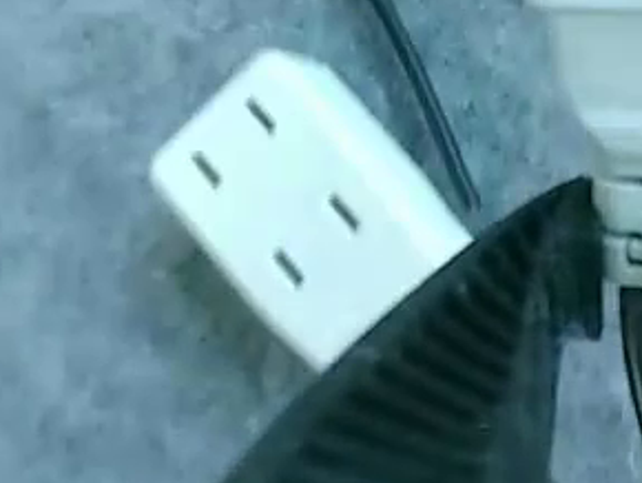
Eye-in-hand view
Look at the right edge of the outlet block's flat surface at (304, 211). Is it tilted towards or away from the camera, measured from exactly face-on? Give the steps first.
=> Normal (right, down, forward): x=-0.36, y=0.01, z=-0.93
Result: towards
